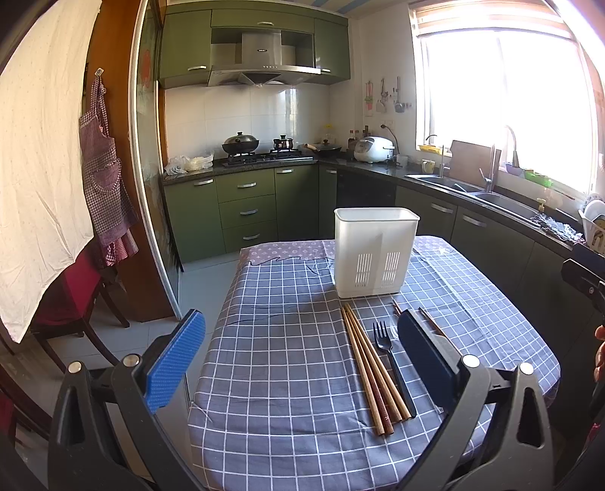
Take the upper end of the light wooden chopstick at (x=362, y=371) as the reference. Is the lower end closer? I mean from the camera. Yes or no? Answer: yes
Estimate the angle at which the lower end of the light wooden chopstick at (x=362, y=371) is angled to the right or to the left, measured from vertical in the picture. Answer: 17° right
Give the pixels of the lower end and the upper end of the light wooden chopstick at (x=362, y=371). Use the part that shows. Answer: (x=381, y=434) and (x=342, y=307)
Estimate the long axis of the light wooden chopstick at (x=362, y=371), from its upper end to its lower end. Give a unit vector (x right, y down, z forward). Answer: (0.09, 0.44, -0.89)
